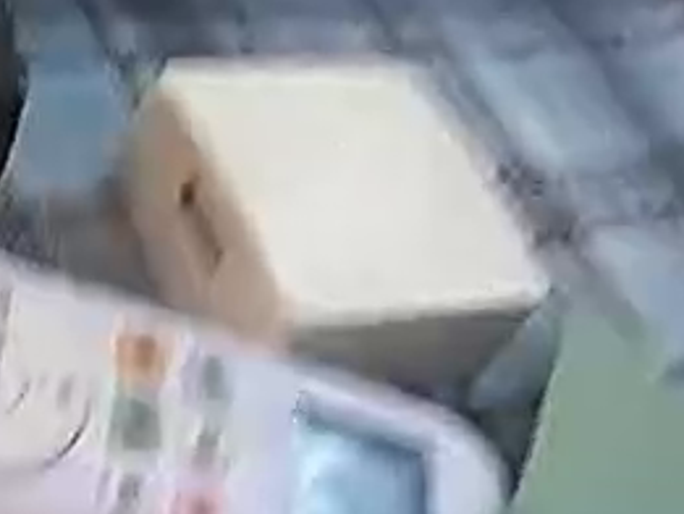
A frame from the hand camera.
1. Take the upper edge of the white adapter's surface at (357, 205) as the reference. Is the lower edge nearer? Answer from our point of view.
yes
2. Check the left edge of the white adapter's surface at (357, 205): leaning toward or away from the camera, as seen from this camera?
toward the camera
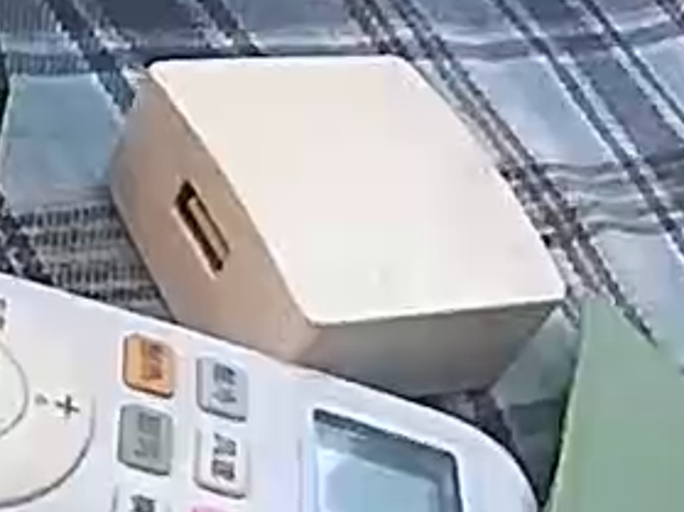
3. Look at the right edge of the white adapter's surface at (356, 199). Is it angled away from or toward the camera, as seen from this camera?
away from the camera
